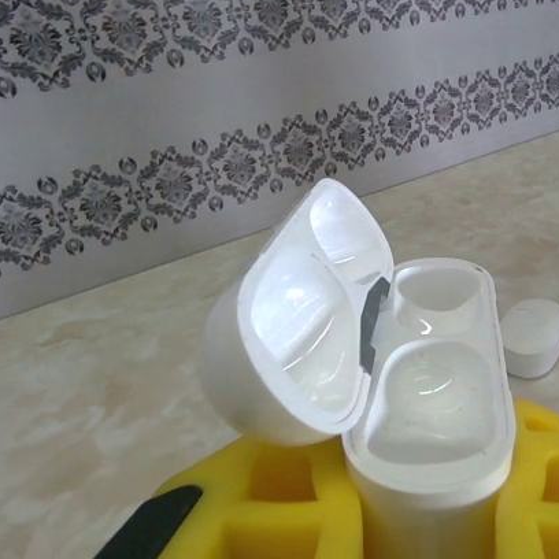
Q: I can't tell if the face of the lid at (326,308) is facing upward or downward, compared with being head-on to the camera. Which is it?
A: up
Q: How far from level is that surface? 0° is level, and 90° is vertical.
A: 51°
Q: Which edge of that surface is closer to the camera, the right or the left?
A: left
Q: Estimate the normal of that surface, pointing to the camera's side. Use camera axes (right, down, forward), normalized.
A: [0.59, -0.52, -0.61]
